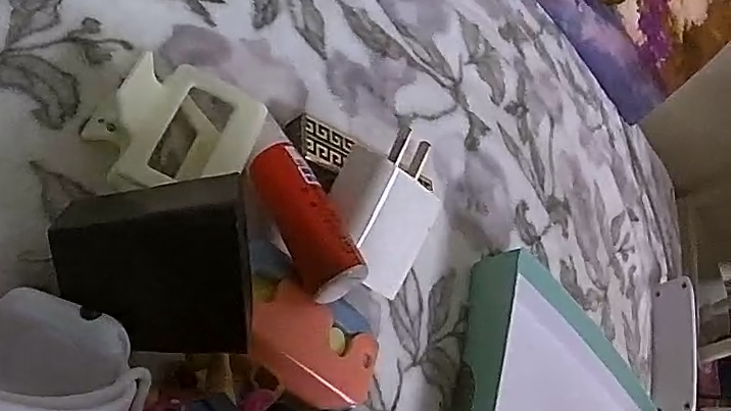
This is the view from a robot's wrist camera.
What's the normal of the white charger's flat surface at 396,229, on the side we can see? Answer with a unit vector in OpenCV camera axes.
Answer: (0.56, 0.28, -0.78)
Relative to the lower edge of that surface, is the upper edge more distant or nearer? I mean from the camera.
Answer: nearer
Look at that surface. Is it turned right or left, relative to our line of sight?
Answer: right
